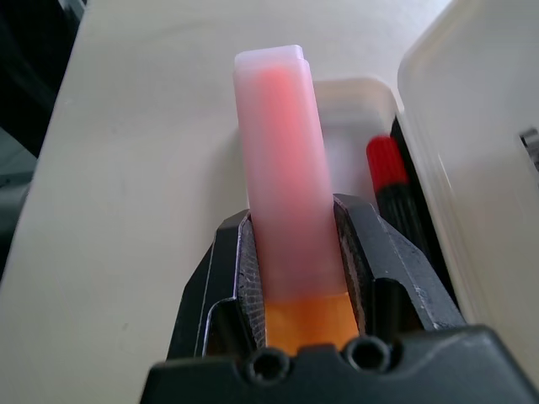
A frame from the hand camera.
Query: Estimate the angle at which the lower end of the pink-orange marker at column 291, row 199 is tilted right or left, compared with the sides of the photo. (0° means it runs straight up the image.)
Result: Right by 8°.
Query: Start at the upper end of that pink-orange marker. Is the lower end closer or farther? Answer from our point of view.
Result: Closer.
